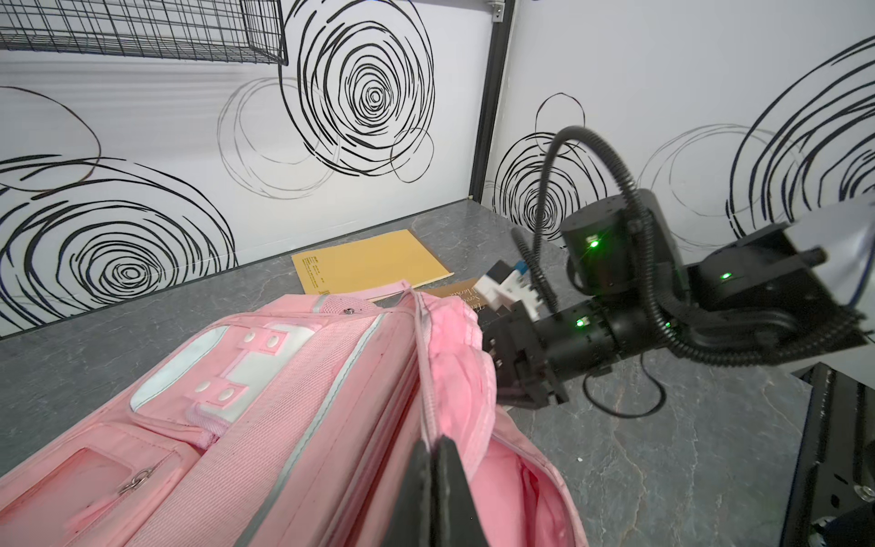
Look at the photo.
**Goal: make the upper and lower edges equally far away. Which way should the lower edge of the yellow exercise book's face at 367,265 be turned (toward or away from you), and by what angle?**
Turn it 55° away from me.

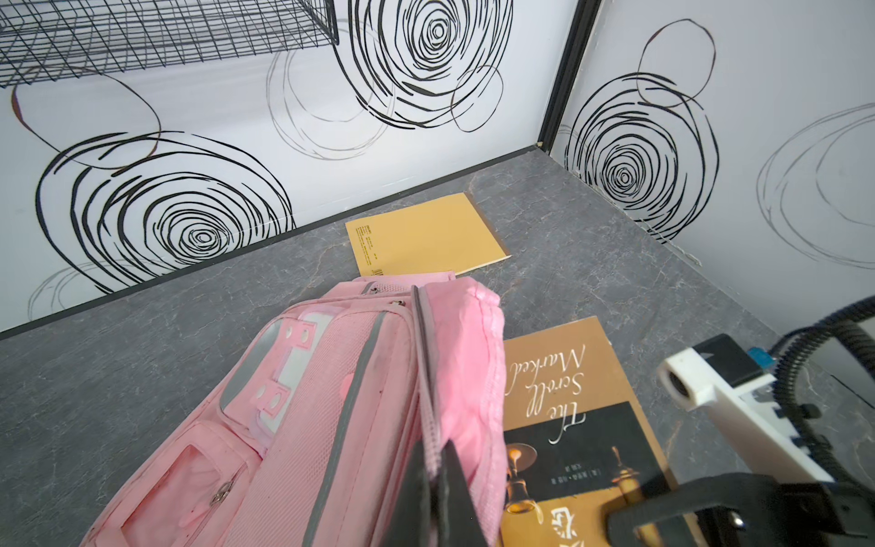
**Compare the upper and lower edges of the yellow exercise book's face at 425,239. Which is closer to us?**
Lower.

